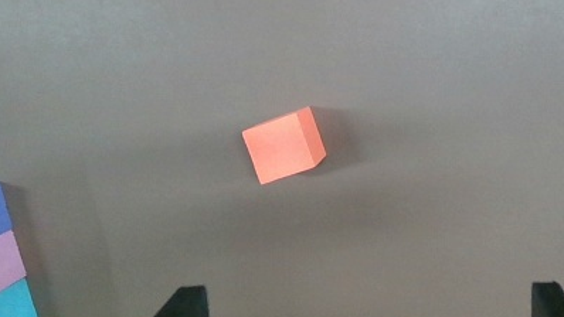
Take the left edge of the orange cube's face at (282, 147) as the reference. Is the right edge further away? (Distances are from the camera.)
no
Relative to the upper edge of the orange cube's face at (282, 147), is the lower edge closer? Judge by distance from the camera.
no
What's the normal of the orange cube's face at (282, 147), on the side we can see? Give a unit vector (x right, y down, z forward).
(-0.29, 0.20, -0.94)
